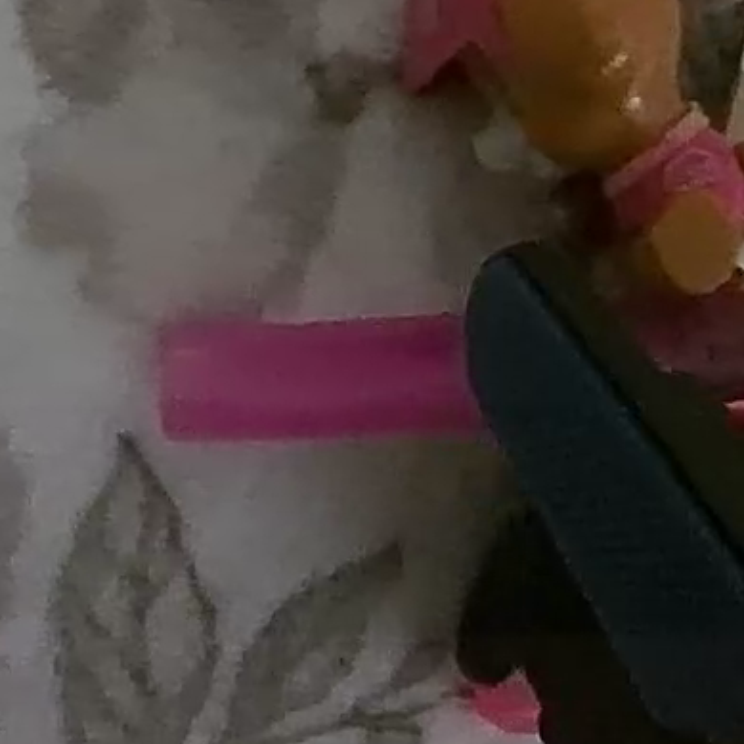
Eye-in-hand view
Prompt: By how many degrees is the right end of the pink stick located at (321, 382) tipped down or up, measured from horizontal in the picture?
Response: 0 deg

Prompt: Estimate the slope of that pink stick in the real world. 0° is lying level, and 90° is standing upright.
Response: 16 deg

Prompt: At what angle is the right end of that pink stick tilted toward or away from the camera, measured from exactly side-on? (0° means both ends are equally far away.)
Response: 8 deg away from the camera

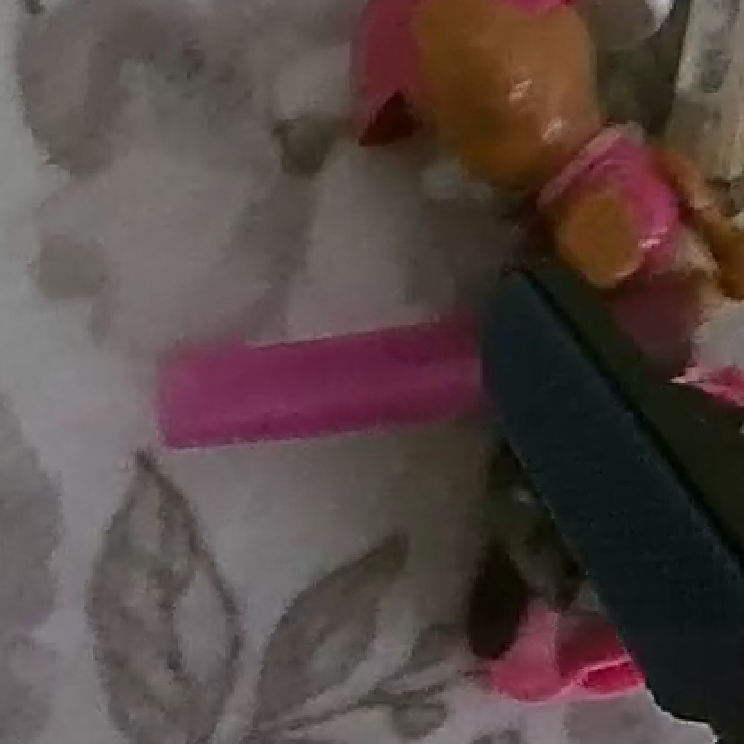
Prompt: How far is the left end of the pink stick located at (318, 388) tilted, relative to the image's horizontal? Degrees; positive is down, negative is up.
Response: 7

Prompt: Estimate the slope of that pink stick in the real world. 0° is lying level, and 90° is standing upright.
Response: 13 deg

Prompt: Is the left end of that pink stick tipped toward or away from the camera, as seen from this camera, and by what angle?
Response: 3 deg toward the camera

